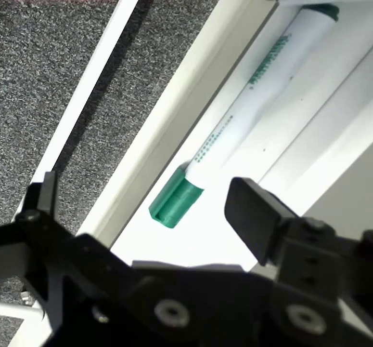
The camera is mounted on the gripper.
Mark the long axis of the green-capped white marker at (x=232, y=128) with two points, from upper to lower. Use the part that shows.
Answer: (x=330, y=3) and (x=158, y=222)
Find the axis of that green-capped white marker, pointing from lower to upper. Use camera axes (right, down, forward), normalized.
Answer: (0.57, -0.79, -0.23)
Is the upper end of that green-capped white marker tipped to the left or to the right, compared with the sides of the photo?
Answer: Right
